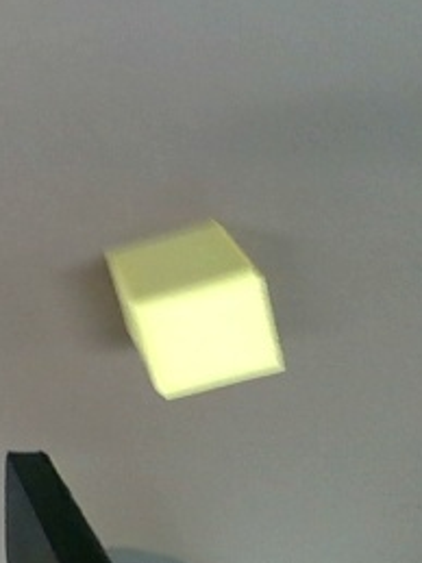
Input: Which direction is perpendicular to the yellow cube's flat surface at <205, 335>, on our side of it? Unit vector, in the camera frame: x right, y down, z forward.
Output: [0.27, 0.47, -0.84]
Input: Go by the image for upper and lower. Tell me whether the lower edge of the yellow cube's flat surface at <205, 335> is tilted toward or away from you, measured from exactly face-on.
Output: away
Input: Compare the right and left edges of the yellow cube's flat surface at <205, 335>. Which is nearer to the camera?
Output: left
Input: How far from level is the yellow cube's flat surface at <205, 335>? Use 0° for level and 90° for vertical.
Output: 1°
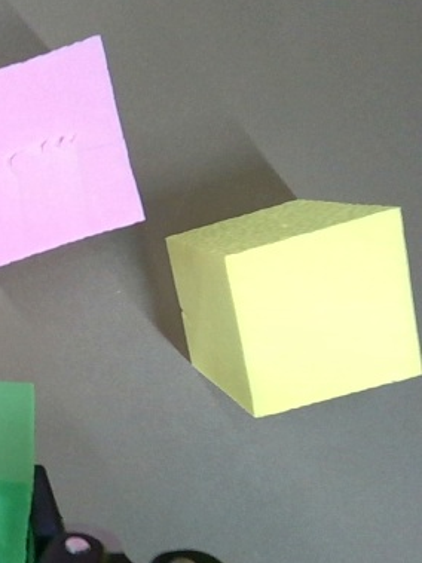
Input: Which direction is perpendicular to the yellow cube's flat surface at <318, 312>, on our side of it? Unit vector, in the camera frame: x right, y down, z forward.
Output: [0.38, 0.17, -0.91]
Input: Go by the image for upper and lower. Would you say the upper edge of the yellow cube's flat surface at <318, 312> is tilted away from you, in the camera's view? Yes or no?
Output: no
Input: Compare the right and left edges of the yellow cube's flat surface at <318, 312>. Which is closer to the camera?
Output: left
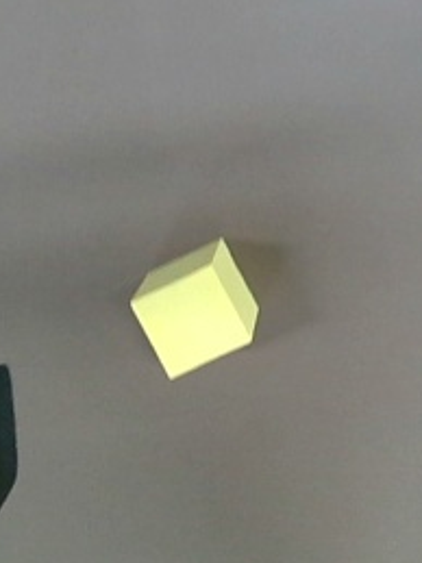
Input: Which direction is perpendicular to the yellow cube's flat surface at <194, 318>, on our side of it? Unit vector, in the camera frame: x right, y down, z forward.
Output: [-0.16, 0.32, -0.93]
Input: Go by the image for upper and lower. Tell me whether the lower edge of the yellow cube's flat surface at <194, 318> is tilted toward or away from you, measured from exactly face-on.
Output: away
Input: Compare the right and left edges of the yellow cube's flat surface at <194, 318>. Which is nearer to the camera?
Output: right
